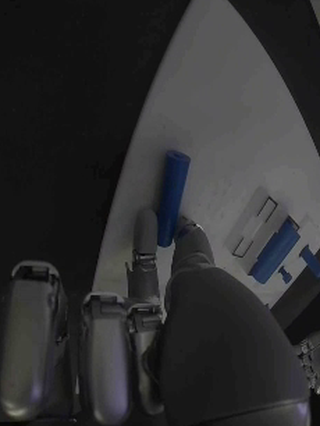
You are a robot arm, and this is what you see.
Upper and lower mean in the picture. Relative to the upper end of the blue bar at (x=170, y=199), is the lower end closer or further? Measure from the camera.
Further.
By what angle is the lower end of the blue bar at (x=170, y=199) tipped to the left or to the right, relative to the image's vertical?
9 degrees left.
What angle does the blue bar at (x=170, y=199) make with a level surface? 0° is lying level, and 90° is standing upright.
3 degrees.
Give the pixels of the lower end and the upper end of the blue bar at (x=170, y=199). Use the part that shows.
(x=163, y=247) and (x=179, y=151)
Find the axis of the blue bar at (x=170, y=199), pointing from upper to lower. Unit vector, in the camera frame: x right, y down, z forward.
(-0.15, 0.88, 0.45)
